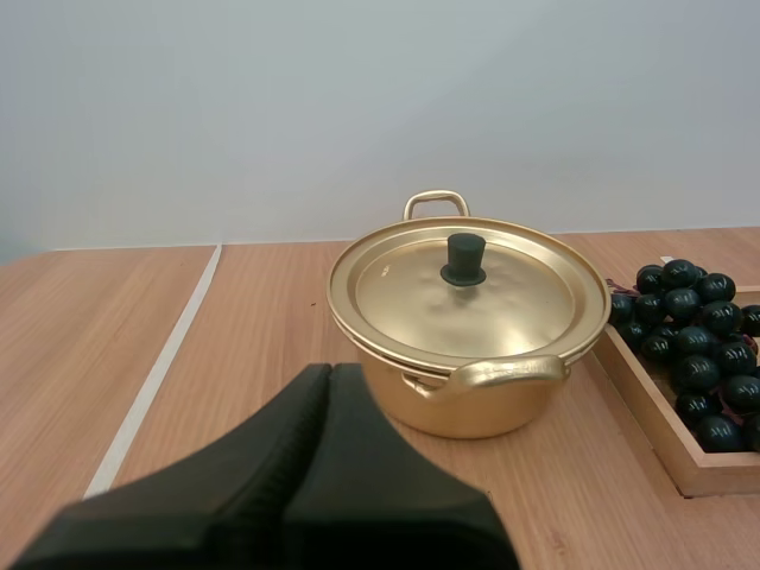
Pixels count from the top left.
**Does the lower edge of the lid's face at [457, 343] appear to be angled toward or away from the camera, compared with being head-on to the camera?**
toward

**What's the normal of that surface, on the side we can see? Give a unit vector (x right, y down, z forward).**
x=-0.04, y=-0.83, z=-0.56

